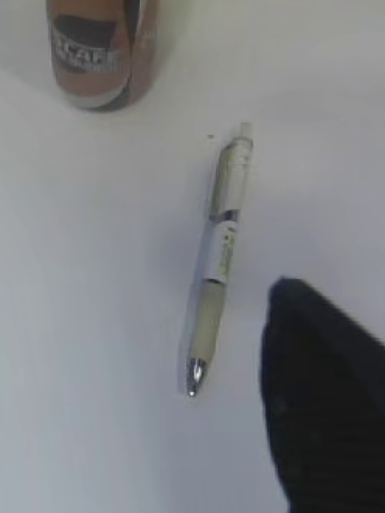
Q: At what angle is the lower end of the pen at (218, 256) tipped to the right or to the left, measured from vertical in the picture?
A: To the left by 9 degrees
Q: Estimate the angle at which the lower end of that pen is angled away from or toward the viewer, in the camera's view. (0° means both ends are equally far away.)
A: Toward the viewer by 22 degrees
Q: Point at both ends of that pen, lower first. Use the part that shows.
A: (196, 397) and (240, 122)
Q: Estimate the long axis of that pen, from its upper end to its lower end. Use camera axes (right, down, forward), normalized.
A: [-0.18, 0.92, -0.36]
